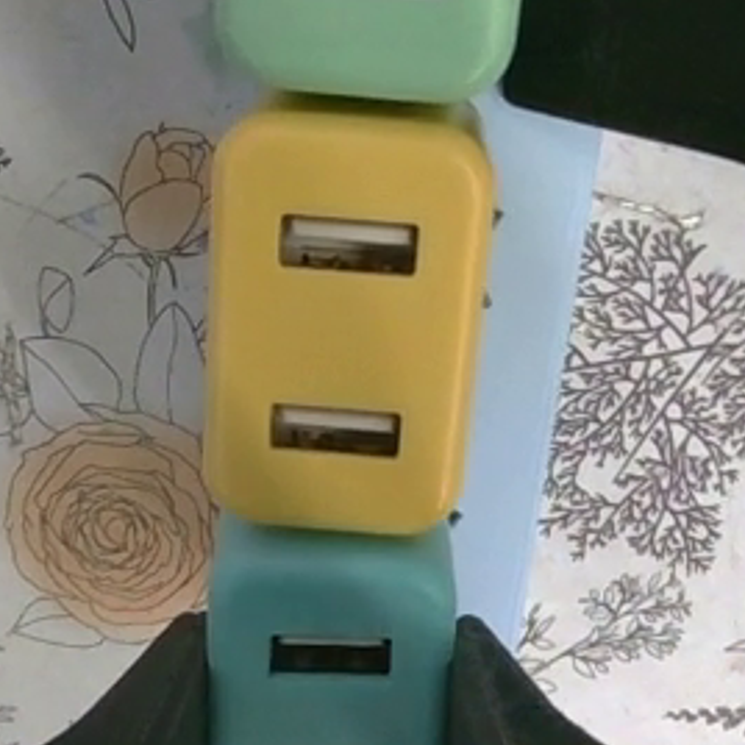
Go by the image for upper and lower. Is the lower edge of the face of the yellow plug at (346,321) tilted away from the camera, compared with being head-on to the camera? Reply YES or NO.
YES

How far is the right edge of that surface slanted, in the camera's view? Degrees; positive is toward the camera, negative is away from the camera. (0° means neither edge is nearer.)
5

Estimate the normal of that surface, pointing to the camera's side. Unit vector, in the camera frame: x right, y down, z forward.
x=-0.07, y=0.32, z=-0.95

